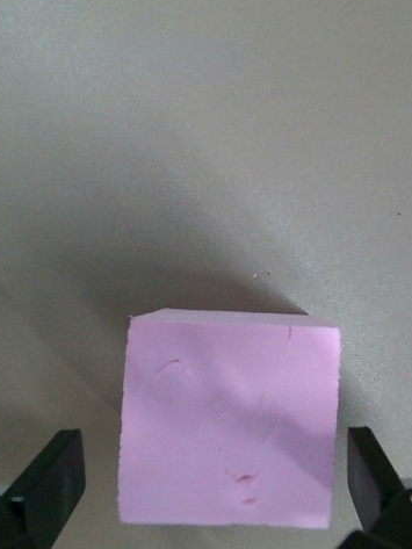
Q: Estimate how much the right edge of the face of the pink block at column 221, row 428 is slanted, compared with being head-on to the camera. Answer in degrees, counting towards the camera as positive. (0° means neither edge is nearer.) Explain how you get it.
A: Normal (right, down, forward): x=-0.08, y=-0.04, z=-1.00
Result: 2
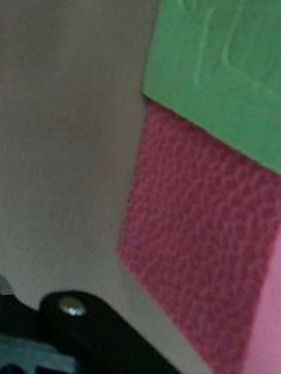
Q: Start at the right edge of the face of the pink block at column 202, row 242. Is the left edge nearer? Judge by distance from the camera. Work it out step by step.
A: Normal (right, down, forward): x=-0.87, y=0.02, z=-0.49
Result: no
